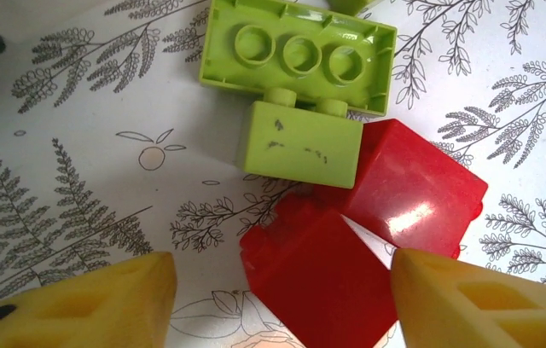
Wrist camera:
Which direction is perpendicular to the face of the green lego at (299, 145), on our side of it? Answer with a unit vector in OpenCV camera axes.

x=0.18, y=0.06, z=-0.98

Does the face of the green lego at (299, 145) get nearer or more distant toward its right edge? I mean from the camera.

more distant

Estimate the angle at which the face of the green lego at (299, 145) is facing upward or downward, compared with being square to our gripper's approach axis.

27° up

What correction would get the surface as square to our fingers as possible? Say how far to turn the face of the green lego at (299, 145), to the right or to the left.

turn it 13° left

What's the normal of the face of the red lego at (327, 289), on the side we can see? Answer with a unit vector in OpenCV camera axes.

x=0.15, y=0.07, z=-0.99

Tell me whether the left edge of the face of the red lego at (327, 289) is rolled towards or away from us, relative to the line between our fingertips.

towards

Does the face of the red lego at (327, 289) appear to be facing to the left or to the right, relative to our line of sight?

right

